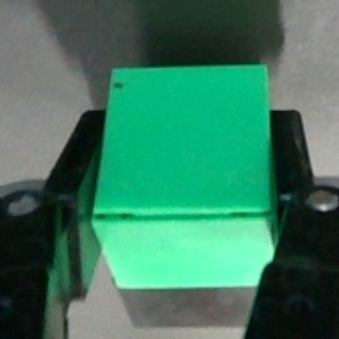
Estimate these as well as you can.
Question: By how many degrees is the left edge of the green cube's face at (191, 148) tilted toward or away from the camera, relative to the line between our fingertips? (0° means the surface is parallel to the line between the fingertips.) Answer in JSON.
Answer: {"direction": "away", "degrees": 1}

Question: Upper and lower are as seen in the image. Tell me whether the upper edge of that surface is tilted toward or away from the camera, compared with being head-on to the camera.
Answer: away

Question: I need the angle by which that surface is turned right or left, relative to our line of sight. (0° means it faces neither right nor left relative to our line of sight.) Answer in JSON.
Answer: {"direction": "left", "degrees": 5}

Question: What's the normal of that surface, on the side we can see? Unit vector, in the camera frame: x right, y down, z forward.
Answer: (-0.10, -0.46, -0.88)

